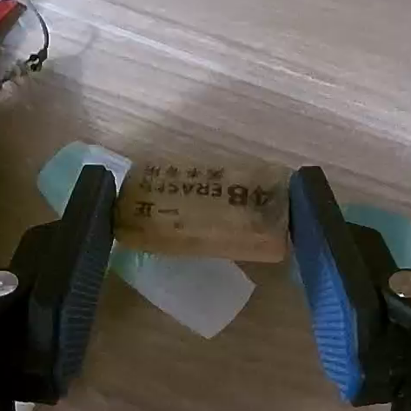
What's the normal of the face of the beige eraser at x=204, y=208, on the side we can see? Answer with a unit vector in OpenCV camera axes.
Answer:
x=0.11, y=-0.31, z=-0.94
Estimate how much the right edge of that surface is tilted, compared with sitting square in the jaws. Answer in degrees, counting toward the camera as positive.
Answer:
-5
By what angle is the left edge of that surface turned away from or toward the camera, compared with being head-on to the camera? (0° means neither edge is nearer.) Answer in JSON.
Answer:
{"direction": "toward", "degrees": 7}
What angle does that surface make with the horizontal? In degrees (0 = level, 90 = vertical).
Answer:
4°
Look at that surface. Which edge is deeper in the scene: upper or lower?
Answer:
the upper edge
